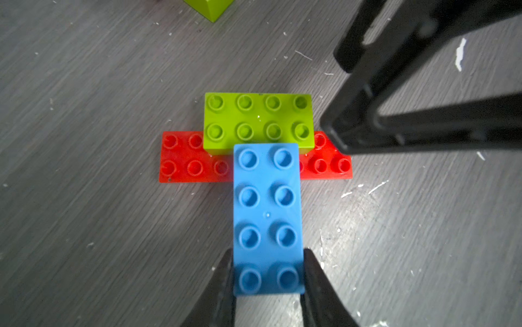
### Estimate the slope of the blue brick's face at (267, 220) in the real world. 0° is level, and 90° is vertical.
3 degrees.

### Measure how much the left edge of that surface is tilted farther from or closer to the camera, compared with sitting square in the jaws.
2 degrees closer.

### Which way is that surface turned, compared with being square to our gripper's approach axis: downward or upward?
Up.

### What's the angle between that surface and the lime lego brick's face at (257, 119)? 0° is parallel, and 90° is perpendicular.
2 degrees.

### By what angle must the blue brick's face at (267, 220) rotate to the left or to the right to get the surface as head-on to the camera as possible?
Turn it 2 degrees left.

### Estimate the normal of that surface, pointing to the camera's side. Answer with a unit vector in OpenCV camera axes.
x=0.01, y=-0.16, z=-0.99

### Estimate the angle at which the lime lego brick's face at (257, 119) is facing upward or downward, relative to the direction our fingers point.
35 degrees up.

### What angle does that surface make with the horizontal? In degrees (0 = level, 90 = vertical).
4 degrees.

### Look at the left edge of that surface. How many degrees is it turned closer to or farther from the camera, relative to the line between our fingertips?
1 degree closer.

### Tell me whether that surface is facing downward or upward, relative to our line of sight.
Up.

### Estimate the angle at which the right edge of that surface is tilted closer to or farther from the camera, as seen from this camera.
1 degree closer.

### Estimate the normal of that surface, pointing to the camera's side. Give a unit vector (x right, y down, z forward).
x=-0.01, y=-0.12, z=-0.99

